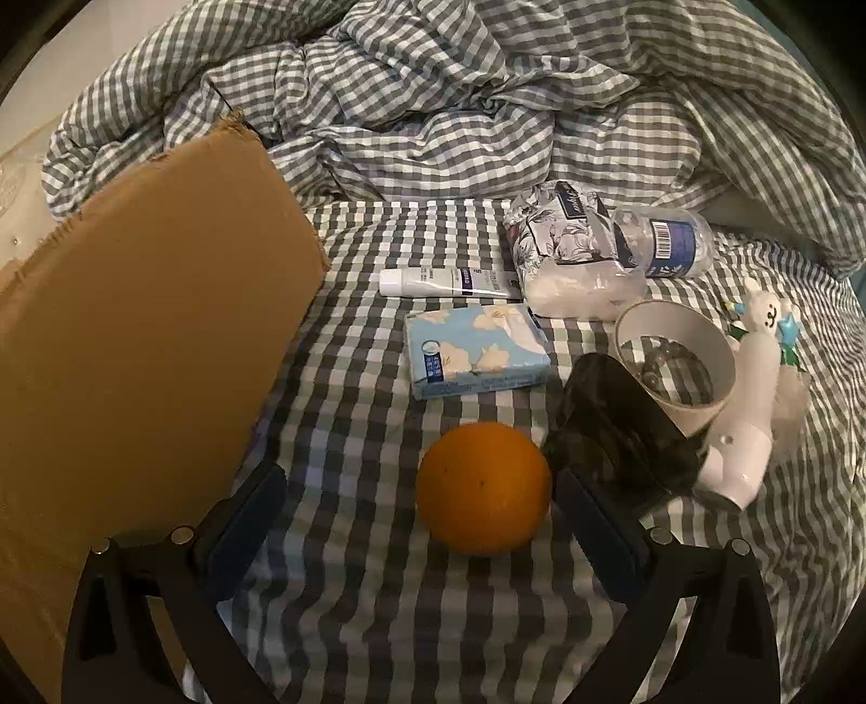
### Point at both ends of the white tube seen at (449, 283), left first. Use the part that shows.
(378, 282) and (520, 286)

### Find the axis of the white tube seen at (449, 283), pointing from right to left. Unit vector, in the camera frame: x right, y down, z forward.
[-1.00, -0.01, -0.04]

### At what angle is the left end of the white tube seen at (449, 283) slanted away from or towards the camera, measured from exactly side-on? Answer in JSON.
{"direction": "towards", "degrees": 5}

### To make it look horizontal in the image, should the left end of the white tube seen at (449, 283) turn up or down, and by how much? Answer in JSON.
{"turn": "down", "degrees": 1}

